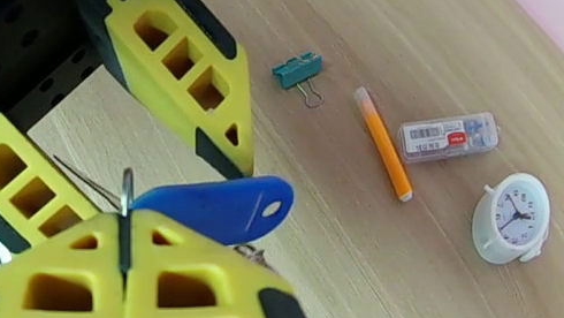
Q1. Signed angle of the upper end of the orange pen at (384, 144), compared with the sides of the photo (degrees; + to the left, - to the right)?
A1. 24

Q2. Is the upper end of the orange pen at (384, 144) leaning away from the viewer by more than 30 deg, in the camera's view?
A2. No

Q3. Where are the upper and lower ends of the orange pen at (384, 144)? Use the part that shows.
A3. (359, 88) and (407, 201)

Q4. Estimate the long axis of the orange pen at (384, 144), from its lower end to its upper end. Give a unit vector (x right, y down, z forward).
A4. [-0.33, -0.88, 0.35]

